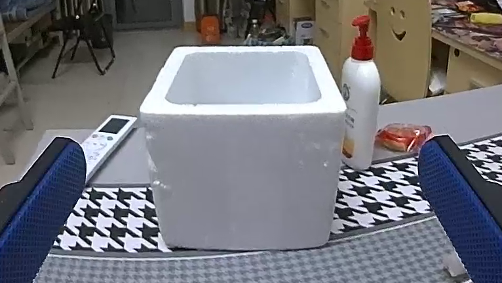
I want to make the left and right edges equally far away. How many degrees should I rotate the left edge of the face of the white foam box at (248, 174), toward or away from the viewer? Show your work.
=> Normal (right, down, forward): x=0.00, y=0.52, z=-0.86
Result: 0°
